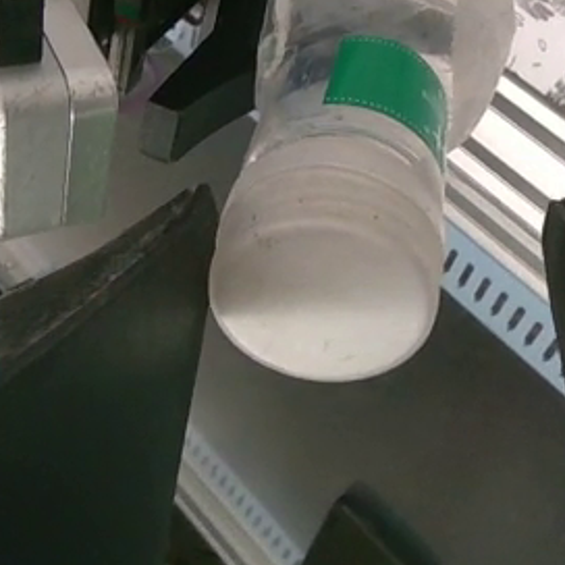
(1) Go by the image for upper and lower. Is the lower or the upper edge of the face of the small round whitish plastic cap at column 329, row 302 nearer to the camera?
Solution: the upper edge
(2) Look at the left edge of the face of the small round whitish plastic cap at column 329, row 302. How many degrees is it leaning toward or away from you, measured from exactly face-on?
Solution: 9° away from me
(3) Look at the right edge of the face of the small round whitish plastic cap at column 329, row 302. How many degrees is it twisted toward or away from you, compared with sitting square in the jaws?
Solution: 3° toward me
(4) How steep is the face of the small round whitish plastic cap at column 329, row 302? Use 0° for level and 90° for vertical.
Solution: 35°
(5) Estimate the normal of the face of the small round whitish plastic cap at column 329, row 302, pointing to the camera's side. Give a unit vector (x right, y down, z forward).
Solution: (-0.17, 0.59, -0.79)
